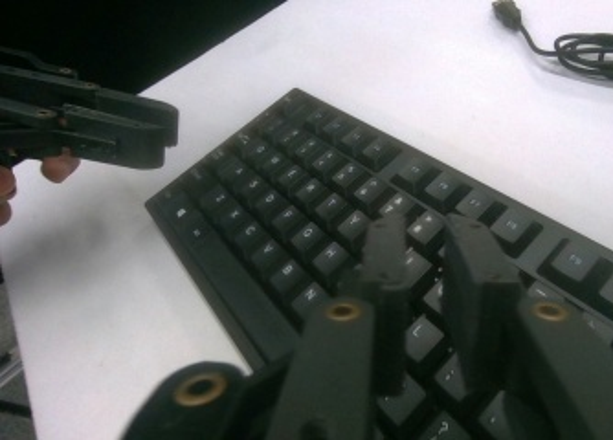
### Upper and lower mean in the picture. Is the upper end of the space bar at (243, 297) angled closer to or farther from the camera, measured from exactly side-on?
Farther.

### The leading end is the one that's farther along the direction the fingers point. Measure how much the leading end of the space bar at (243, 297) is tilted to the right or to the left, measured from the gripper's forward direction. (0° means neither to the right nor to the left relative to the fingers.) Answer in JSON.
{"direction": "left", "degrees": 43}

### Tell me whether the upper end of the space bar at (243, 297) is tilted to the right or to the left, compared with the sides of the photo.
Left.

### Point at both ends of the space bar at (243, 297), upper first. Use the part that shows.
(199, 240) and (287, 354)

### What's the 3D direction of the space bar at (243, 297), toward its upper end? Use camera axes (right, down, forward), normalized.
x=-0.53, y=-0.47, z=0.71

